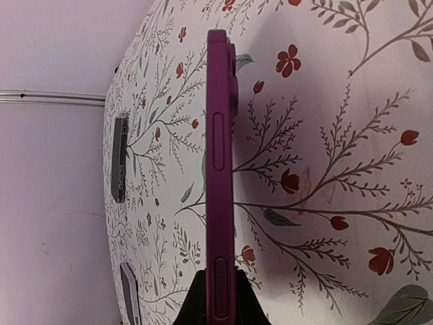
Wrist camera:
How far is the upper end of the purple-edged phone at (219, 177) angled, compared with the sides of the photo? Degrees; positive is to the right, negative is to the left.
0
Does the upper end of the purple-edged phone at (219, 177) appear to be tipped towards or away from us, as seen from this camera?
Away.
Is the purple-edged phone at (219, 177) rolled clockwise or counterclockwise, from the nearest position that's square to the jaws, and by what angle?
1 deg CW.
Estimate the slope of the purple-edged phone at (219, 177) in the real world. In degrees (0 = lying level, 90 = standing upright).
7 deg.
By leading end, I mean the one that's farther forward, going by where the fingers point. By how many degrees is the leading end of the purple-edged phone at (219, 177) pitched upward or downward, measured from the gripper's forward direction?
51 deg up.
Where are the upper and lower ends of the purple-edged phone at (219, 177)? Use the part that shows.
(218, 30) and (220, 324)
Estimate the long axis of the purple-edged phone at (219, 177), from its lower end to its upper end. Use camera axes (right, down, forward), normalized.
(-0.01, -0.97, 0.23)
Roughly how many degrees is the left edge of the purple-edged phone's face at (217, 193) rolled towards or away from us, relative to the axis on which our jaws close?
7 deg away.
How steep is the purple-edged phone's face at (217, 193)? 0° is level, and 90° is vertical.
48 deg.
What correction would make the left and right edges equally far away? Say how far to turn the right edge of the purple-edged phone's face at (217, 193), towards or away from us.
Turn it 7 deg away from us.
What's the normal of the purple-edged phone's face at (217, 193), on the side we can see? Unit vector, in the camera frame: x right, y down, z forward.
(-0.13, -0.22, -0.97)
